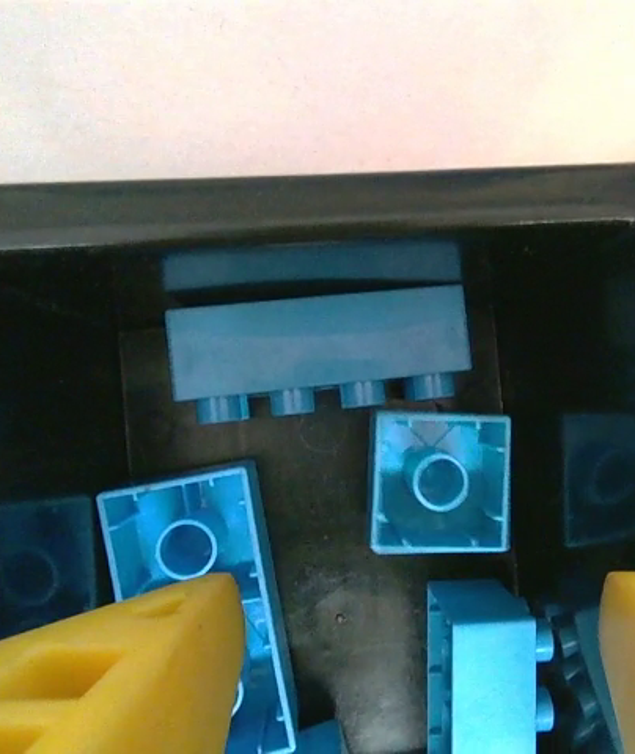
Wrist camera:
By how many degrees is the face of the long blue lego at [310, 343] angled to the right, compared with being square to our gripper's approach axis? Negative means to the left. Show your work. Normal (right, down, forward): (0.00, 0.01, -1.00)
Fingers: (0.14, -0.43, 0.89)
Result: 11
